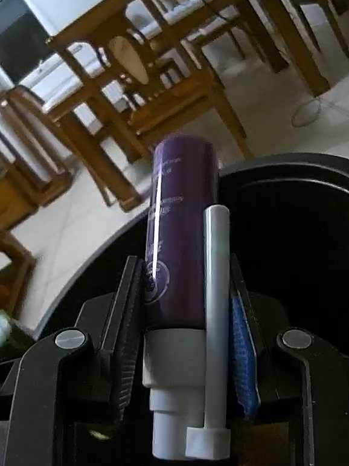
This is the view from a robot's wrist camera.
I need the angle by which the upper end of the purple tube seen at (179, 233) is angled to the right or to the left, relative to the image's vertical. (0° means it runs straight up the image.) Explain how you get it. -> Ends: upper (188, 135); lower (169, 331)
Result: to the right by 6°
